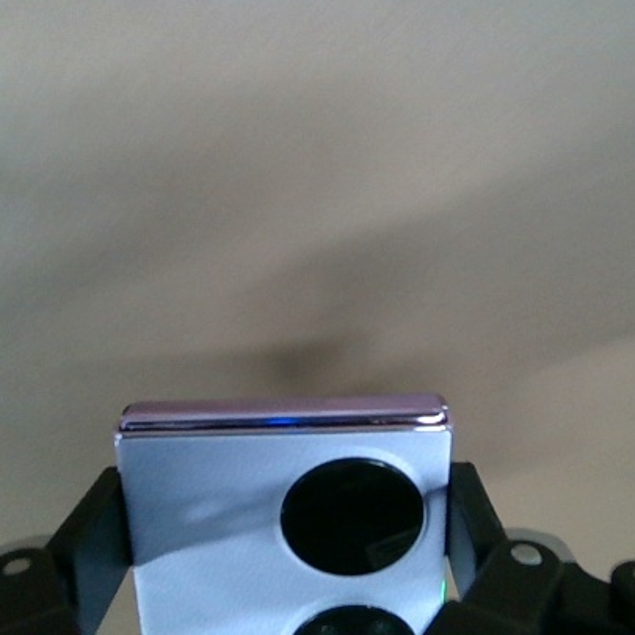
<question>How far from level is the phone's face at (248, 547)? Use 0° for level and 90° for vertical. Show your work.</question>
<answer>Normal (right, down, forward): (-0.03, 0.33, -0.94)
Up: (0.05, 0.43, -0.90)
Result: 8°</answer>
